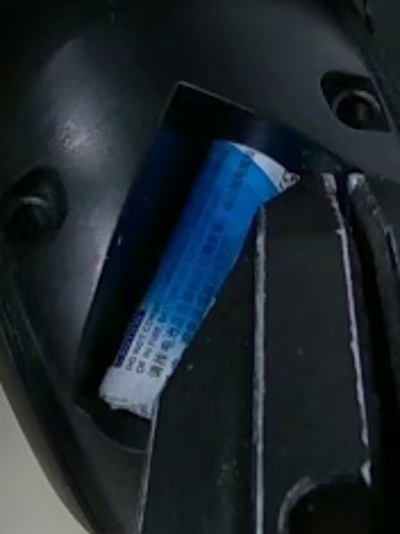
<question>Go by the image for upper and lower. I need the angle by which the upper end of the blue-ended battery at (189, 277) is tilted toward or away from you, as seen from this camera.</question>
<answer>7° away</answer>
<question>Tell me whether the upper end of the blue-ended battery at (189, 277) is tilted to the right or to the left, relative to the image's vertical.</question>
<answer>right</answer>
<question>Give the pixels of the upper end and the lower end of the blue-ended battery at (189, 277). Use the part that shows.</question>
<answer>(250, 148) and (124, 412)</answer>
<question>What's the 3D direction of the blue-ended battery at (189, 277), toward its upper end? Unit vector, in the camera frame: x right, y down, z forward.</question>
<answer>x=0.43, y=-0.90, z=0.13</answer>
